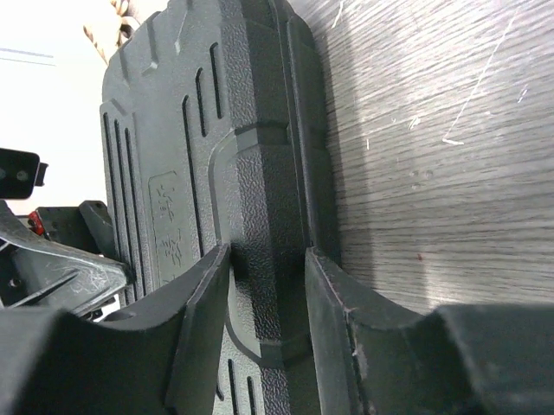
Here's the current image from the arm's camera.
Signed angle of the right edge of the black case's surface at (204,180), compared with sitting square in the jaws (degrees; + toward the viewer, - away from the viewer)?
47
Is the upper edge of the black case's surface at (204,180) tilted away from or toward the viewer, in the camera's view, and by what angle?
Toward by 3°
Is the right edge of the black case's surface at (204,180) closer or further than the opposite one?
Closer
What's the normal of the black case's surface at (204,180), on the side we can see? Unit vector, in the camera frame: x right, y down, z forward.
(-0.72, 0.07, -0.69)
